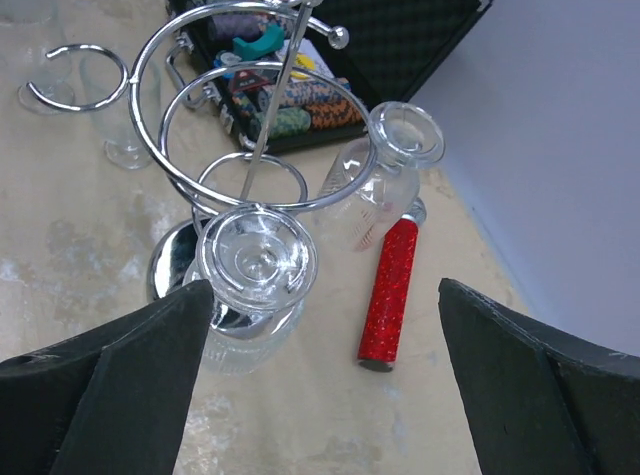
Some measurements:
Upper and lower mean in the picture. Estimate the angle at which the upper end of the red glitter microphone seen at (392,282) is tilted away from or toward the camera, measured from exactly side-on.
30° away from the camera
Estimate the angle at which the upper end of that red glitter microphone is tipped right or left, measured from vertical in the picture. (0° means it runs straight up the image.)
12° right
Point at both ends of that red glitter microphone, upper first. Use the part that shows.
(411,196) and (373,370)
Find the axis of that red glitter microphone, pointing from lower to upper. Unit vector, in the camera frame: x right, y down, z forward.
[0.28, -0.80, 0.52]
